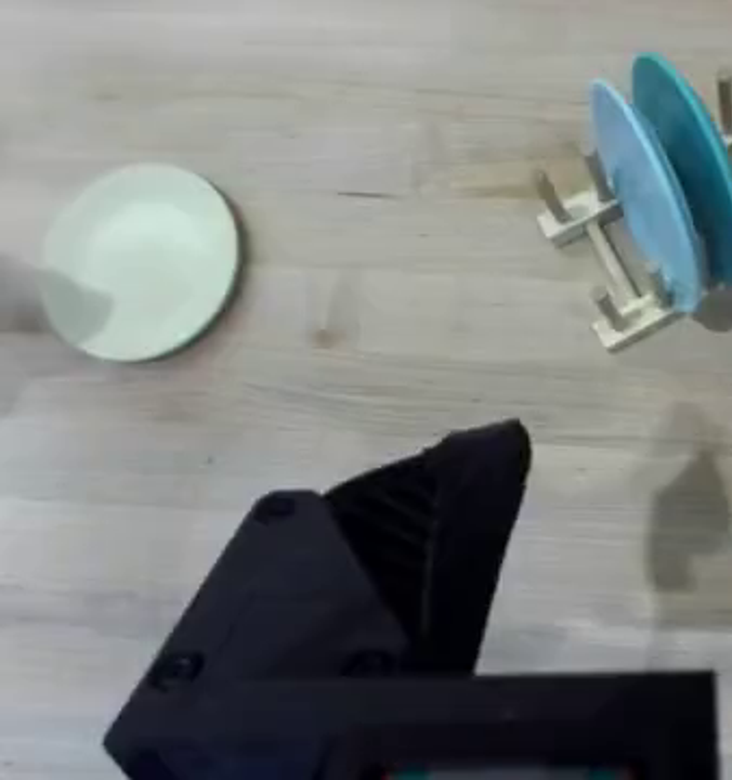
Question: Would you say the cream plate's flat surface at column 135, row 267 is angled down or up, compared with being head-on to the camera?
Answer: Up

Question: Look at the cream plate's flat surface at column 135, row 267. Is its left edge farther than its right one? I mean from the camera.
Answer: Yep

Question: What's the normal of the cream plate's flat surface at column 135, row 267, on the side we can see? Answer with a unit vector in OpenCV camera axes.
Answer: x=-0.45, y=-0.17, z=-0.88

